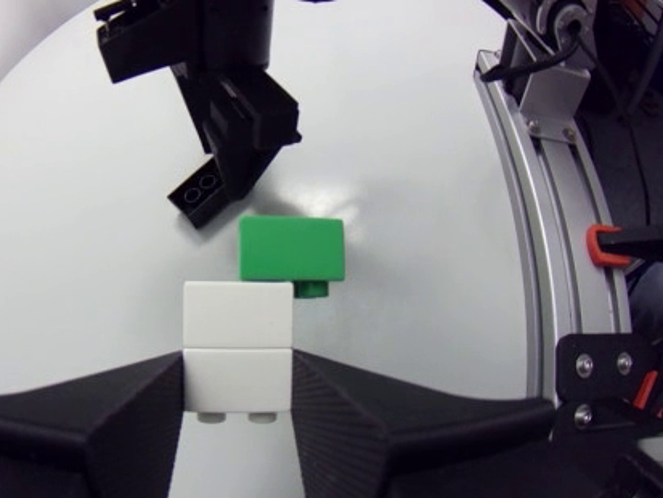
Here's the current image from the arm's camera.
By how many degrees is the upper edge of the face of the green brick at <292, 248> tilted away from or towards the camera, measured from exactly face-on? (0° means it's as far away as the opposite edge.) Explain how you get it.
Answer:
Normal (right, down, forward): x=0.18, y=-0.19, z=-0.97
Result: Away by 11 deg.
